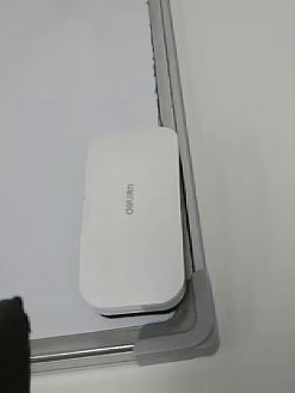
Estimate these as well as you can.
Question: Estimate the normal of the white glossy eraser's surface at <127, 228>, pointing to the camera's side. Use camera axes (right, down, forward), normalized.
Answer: [-0.12, -0.60, -0.79]

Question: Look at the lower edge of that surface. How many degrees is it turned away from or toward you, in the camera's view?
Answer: Toward by 34°.

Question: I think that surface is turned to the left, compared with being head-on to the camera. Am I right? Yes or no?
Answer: Yes.

